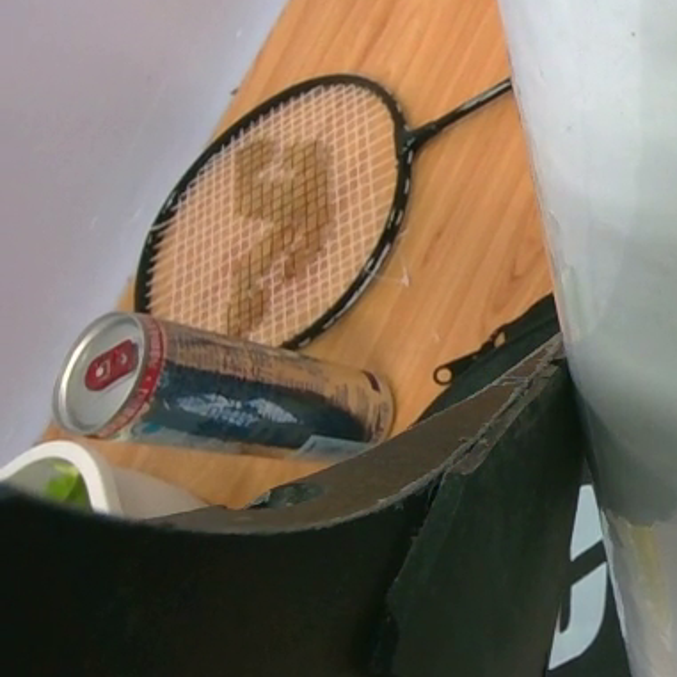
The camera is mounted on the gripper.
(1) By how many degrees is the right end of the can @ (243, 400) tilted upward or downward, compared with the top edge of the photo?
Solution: down by 10°
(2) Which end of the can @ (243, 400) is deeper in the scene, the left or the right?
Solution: right
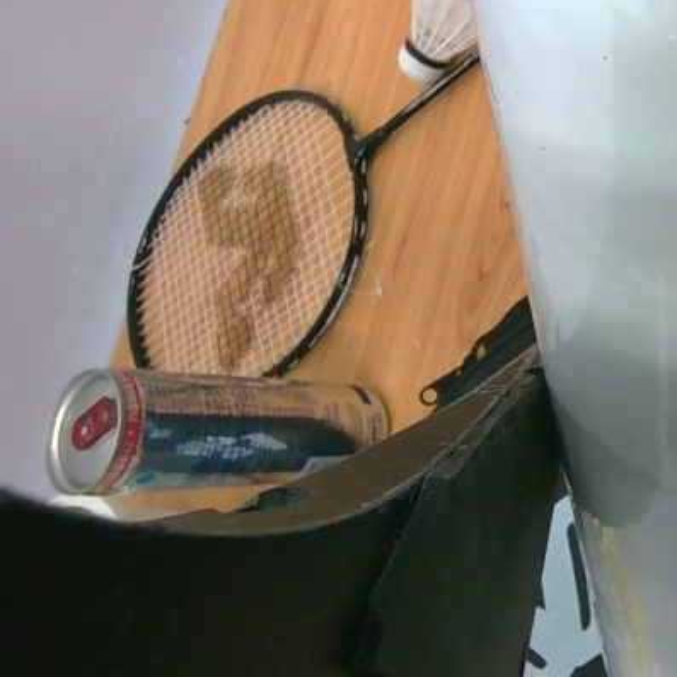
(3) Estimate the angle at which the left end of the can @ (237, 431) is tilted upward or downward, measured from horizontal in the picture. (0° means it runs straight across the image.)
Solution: down by 3°
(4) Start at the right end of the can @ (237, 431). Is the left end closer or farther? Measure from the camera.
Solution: closer
